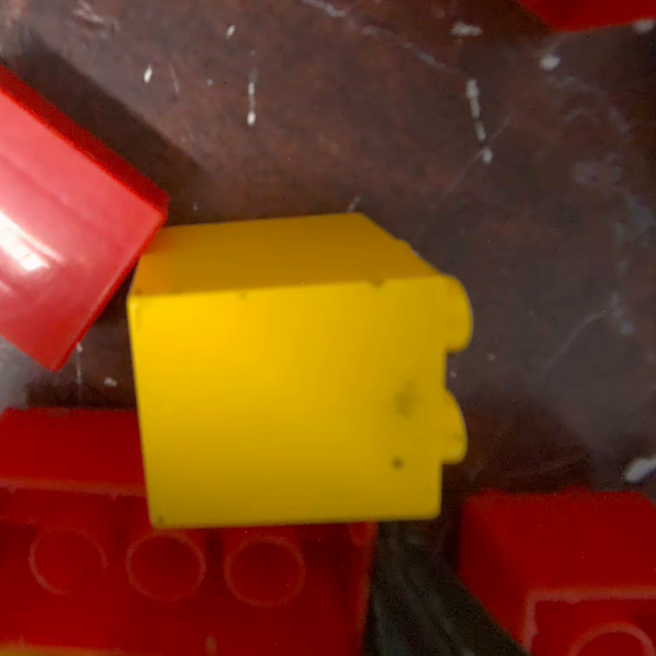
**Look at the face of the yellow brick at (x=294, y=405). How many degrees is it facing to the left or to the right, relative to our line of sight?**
11 degrees right.

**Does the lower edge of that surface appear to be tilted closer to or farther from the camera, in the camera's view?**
Farther.

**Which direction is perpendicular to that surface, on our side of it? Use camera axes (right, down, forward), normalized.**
x=0.23, y=0.40, z=-0.89

